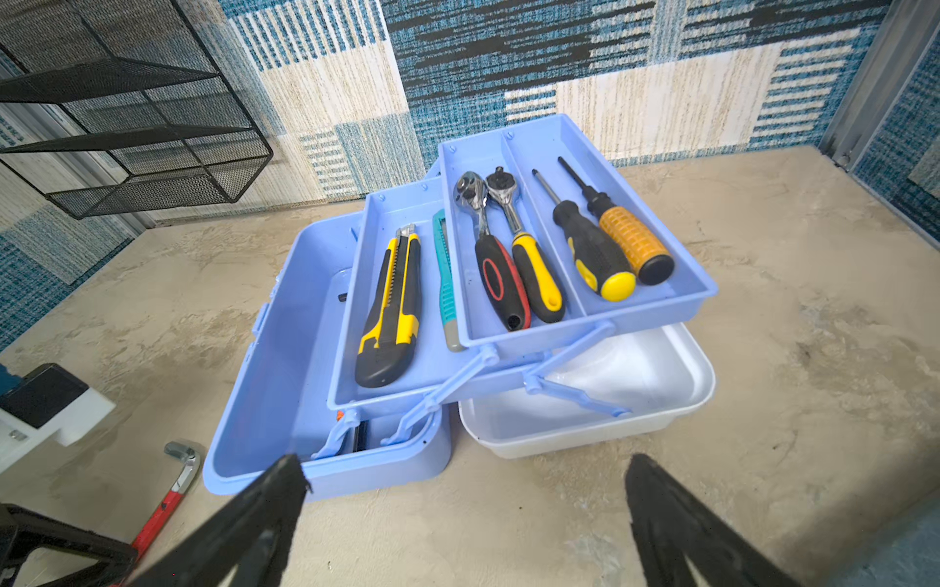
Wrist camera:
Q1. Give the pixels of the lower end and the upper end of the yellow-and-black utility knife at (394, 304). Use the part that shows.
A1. (379, 389) and (409, 223)

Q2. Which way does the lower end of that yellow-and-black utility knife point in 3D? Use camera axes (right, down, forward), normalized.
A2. x=0.02, y=0.71, z=-0.71

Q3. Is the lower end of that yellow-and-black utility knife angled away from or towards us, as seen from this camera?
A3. Towards.

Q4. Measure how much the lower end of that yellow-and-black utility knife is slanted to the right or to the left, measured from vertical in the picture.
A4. 10° left.

